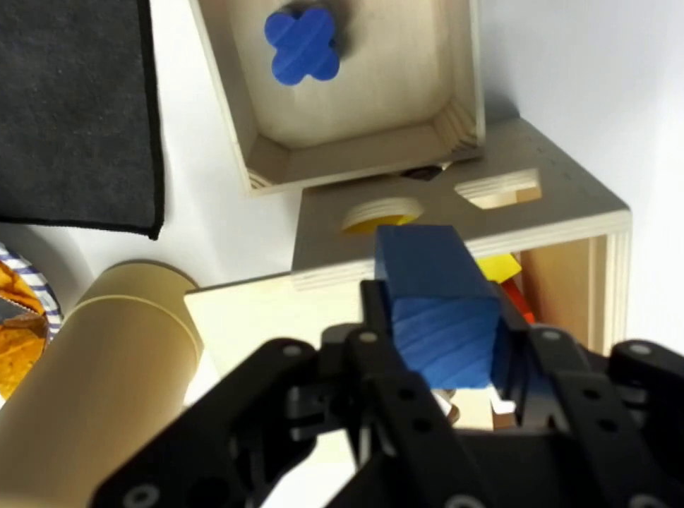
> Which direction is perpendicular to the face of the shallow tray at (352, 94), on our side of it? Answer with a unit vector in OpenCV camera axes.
x=0.01, y=0.53, z=-0.85
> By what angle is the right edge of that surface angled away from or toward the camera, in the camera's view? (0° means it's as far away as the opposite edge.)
2 degrees away
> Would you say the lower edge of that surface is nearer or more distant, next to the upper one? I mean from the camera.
More distant
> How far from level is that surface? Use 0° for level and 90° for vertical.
1 degree
